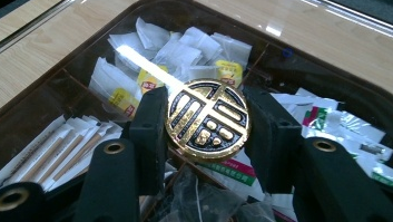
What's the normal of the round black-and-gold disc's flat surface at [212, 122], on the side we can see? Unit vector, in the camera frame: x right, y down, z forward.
x=-0.03, y=-0.51, z=-0.86
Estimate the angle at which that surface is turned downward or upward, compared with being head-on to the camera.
28 degrees upward.
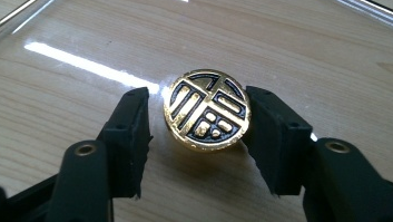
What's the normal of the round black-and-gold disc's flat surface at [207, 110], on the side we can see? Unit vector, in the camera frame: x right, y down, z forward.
x=0.05, y=-0.32, z=-0.95
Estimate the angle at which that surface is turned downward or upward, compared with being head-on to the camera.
19 degrees upward.
